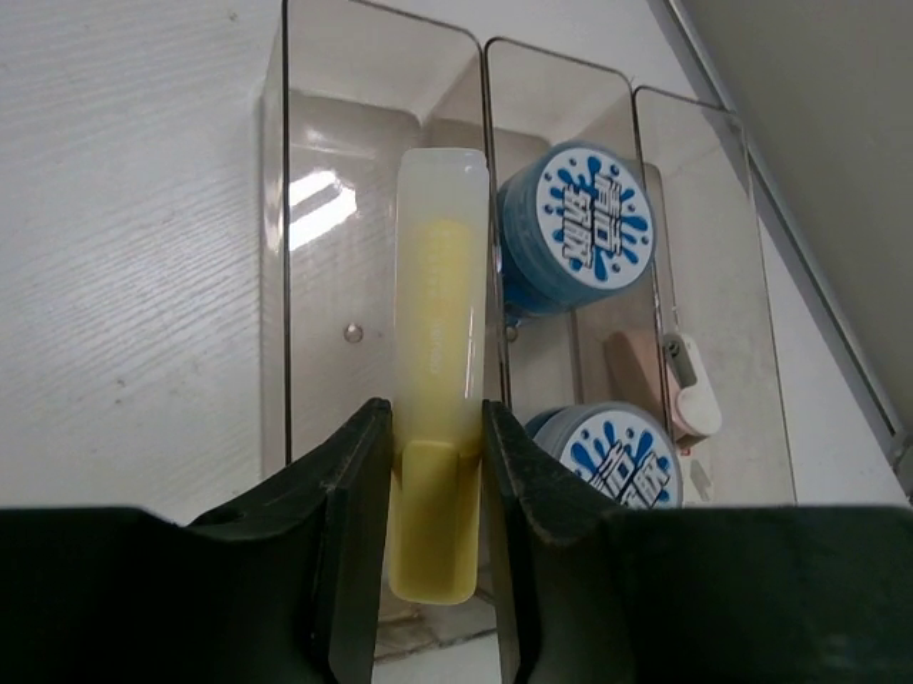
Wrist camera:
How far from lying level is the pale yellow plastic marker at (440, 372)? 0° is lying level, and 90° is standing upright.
8 degrees
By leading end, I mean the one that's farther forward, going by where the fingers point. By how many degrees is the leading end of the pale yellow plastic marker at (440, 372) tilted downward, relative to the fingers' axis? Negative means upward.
-38
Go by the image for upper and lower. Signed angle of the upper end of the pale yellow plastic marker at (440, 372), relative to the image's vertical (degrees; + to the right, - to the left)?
0
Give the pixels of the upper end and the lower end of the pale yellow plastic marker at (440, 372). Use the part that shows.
(442, 148) and (438, 603)
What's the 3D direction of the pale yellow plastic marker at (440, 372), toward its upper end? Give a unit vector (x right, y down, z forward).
x=0.01, y=-1.00, z=0.04
